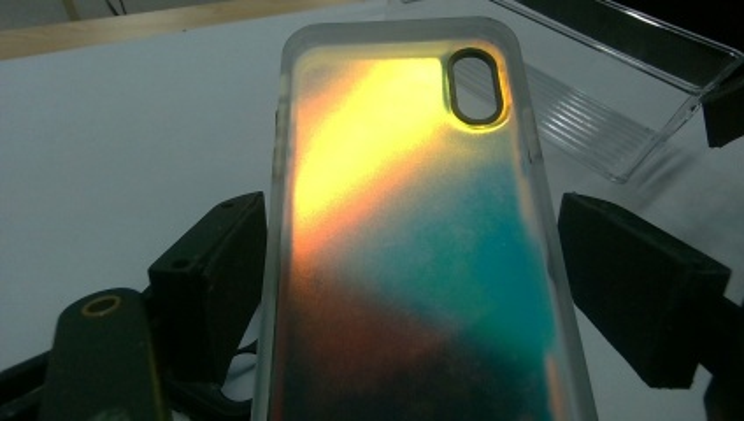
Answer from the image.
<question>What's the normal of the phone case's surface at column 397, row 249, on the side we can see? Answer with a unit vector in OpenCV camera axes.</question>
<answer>[-0.02, -0.35, -0.94]</answer>
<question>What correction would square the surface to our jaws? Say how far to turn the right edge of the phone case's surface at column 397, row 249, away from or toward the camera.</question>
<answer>turn it 1° away from the camera</answer>
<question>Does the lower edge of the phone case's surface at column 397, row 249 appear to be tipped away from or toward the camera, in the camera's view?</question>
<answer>toward</answer>
